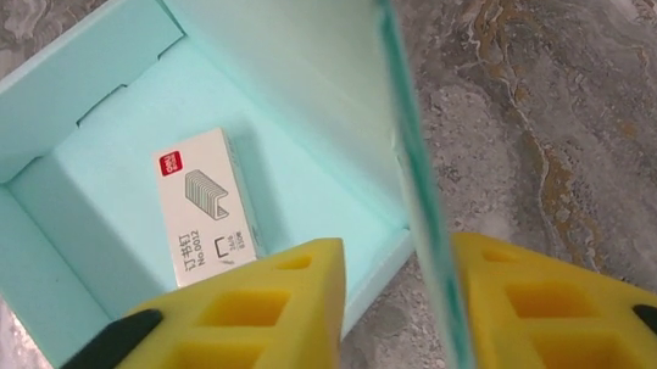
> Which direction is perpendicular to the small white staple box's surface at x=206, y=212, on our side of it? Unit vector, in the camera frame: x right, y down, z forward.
x=-0.14, y=-0.21, z=-0.97
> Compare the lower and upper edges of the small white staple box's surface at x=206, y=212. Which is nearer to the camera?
lower
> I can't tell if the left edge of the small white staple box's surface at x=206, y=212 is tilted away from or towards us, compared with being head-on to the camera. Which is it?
away
